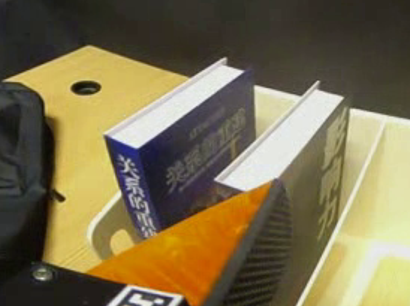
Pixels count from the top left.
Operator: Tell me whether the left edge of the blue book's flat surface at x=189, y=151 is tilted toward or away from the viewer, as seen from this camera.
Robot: toward
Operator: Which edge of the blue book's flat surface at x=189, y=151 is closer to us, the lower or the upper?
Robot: upper
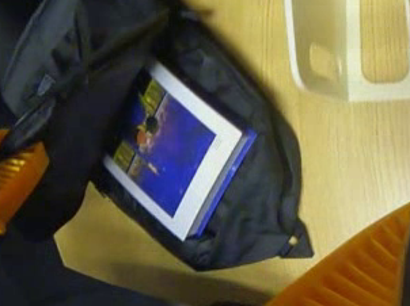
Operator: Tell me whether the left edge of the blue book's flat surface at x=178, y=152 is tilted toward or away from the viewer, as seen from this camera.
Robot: away
